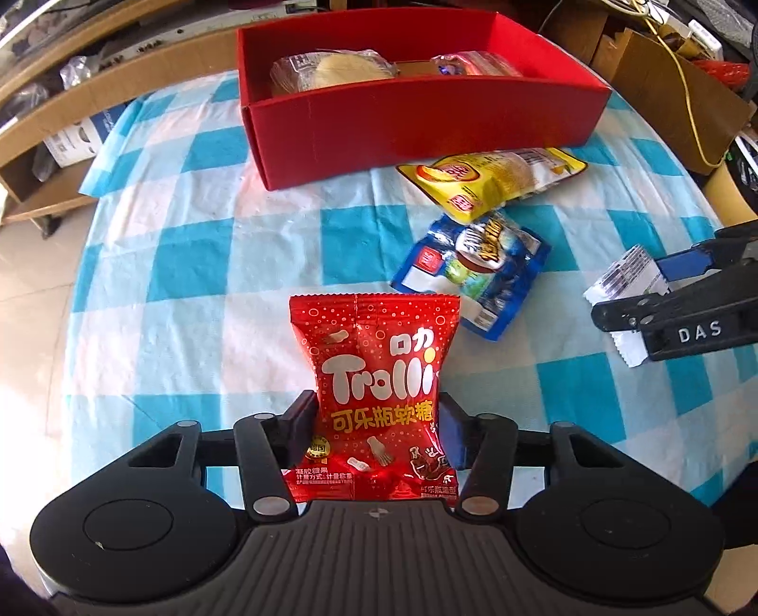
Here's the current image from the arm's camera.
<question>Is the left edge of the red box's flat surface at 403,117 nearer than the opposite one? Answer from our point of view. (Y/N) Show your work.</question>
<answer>Normal (right, down, forward): [0.32, 0.86, -0.41]
Result: Y</answer>
